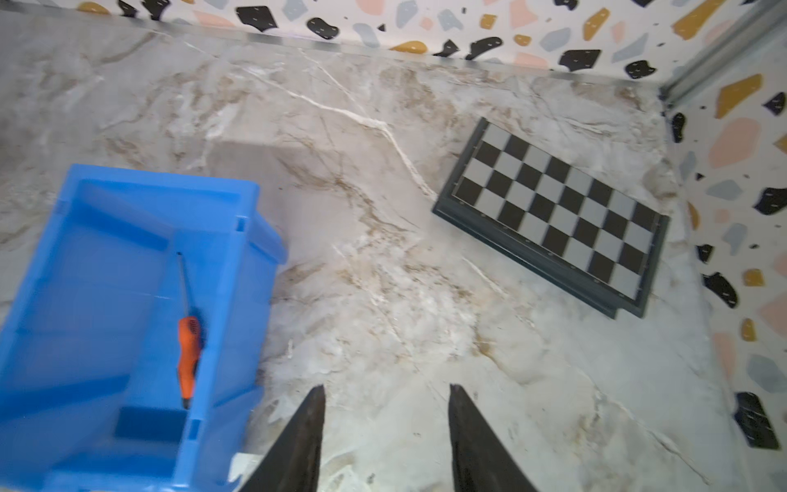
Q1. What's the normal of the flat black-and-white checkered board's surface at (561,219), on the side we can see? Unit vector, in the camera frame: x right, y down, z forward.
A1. x=0.06, y=-0.27, z=-0.96

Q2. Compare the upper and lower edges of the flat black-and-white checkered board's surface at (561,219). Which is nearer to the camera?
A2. Lower

